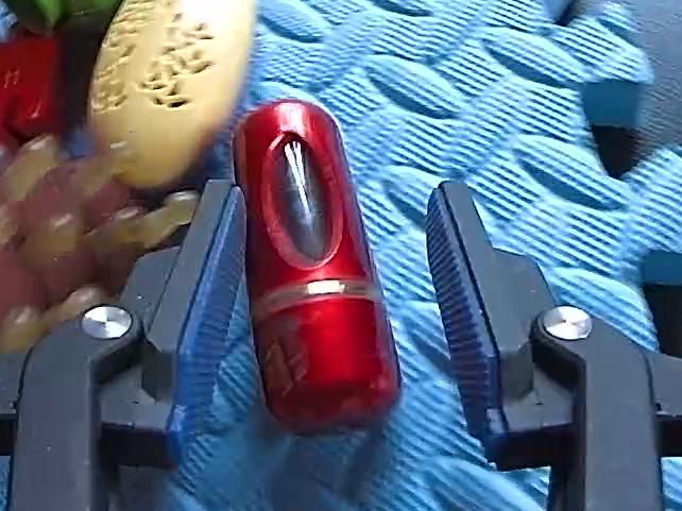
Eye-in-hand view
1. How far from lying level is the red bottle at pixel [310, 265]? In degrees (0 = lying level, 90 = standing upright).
2 degrees.
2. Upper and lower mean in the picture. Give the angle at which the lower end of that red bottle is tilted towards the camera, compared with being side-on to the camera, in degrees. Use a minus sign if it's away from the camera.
22
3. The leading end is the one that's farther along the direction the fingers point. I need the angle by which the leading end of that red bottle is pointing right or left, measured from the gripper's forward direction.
Left by 11 degrees.
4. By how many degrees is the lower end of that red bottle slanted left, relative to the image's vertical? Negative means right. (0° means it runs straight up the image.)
-9
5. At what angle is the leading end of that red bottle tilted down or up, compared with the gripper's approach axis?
Up by 33 degrees.
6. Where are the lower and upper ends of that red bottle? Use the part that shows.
[338, 428] and [285, 99]
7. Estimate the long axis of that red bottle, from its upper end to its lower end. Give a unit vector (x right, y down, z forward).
x=0.17, y=0.92, z=-0.36
